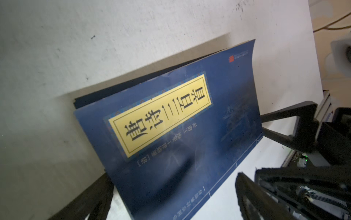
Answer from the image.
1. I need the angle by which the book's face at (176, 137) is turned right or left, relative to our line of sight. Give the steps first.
Normal (right, down, forward): x=0.46, y=0.08, z=-0.88
Result: 29 degrees right.
